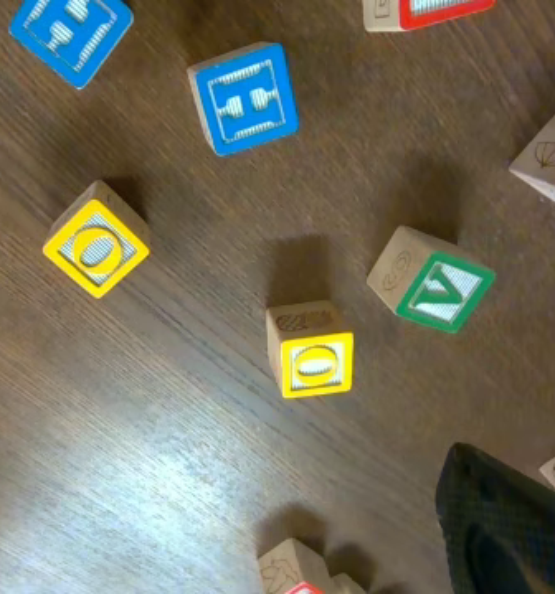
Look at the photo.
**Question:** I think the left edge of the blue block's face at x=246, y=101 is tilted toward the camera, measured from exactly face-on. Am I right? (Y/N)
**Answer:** Y

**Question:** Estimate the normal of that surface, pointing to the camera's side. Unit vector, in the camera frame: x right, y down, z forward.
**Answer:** [0.22, 0.42, -0.88]

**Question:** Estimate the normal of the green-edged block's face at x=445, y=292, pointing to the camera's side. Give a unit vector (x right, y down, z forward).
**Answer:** [0.23, 0.44, -0.87]

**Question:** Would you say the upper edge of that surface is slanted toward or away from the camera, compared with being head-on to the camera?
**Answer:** toward

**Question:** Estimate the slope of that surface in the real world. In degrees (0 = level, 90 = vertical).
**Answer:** 1 degree

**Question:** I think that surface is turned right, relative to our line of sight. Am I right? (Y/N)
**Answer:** Y

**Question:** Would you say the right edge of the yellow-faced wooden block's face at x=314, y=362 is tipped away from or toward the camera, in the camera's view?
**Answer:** away

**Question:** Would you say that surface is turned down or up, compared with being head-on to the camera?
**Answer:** down

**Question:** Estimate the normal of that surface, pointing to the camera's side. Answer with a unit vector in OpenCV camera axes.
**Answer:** [0.23, 0.45, -0.86]

